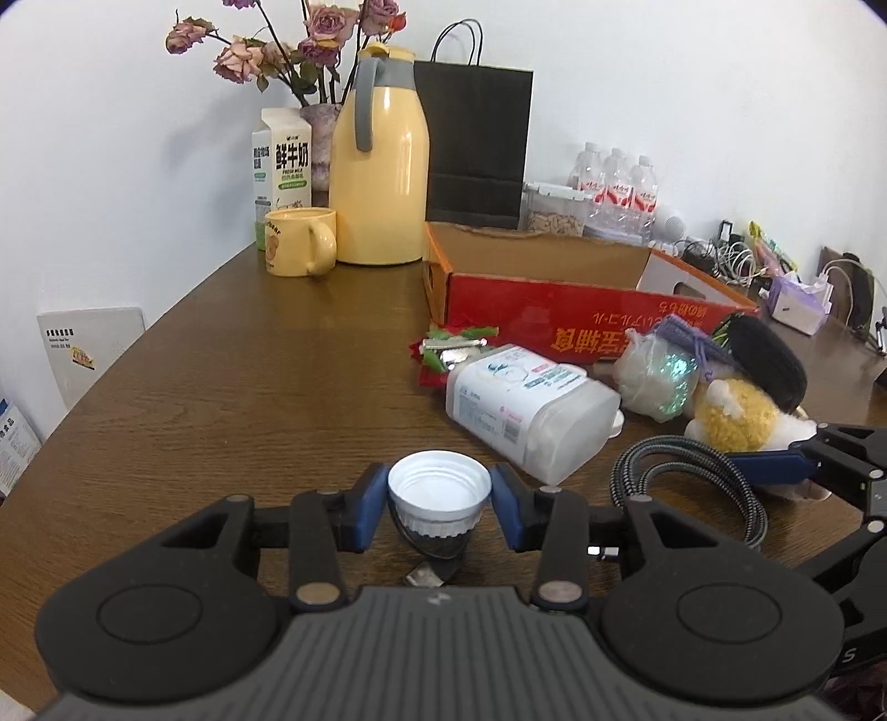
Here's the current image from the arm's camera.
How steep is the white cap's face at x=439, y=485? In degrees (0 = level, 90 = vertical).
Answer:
1°.
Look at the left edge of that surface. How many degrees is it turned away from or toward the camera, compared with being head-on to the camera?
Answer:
Toward the camera by 4°.
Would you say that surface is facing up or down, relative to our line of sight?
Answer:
Up.
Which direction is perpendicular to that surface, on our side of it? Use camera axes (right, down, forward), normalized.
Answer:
(0.06, -0.87, -0.49)
